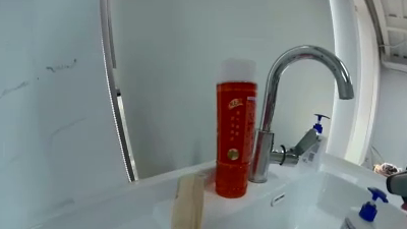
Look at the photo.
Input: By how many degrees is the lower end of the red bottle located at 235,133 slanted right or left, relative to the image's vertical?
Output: Left by 3°.
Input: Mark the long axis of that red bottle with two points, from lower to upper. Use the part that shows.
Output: 229,198 and 236,60
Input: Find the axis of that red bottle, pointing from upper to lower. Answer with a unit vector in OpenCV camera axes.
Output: [0.03, 1.00, 0.06]
